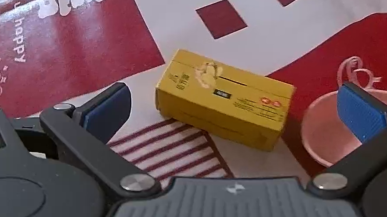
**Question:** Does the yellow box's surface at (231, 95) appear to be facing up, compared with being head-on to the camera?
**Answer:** Yep.

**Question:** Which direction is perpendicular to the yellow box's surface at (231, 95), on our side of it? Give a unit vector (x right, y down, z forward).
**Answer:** x=-0.04, y=-0.43, z=-0.90

